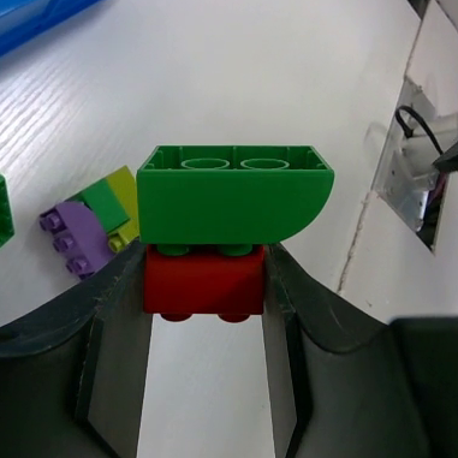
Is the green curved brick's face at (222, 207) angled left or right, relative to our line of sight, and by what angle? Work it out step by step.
Normal (right, down, forward): (0.01, 0.41, -0.91)
Result: 0 deg
